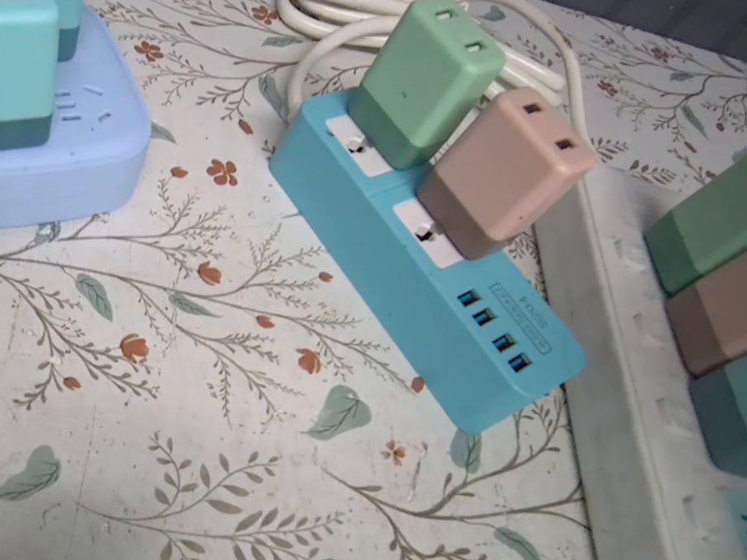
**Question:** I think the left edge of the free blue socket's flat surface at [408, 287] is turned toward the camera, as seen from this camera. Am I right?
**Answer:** no

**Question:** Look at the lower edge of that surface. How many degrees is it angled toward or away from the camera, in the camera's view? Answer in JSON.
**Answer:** {"direction": "away", "degrees": 15}

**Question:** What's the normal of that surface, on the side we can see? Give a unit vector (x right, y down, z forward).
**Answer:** [-0.57, 0.22, -0.79]

